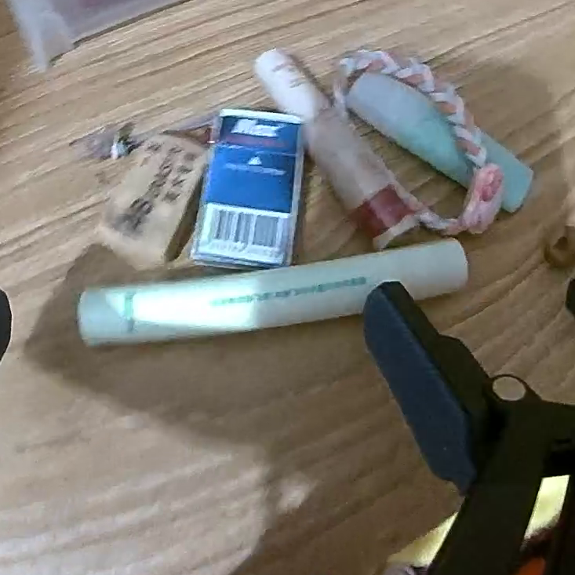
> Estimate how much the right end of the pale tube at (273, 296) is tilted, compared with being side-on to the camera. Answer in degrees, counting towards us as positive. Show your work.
Ends: right (465, 253); left (78, 322)
Axis, left to right (right, down, forward): [0.98, -0.17, 0.12]
Result: -6
